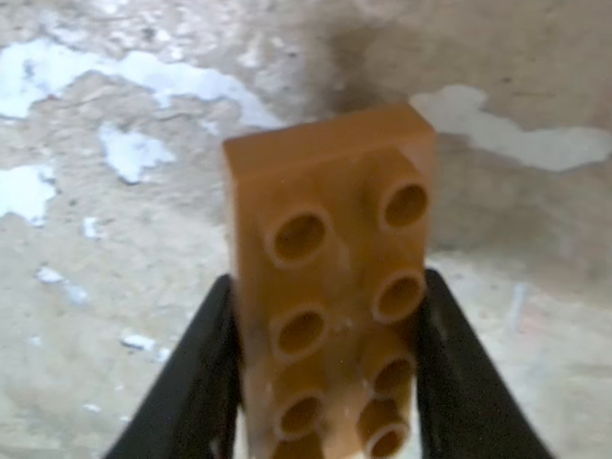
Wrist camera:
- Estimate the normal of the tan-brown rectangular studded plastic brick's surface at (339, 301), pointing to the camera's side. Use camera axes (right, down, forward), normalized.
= (0.26, 0.63, -0.73)
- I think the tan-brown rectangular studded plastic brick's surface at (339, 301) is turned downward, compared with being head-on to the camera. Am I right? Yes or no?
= yes
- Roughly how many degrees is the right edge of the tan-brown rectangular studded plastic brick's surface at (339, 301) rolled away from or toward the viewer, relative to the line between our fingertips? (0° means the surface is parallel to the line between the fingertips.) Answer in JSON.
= {"direction": "away", "degrees": 17}
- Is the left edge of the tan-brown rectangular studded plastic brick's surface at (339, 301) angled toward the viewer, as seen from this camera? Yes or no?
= yes
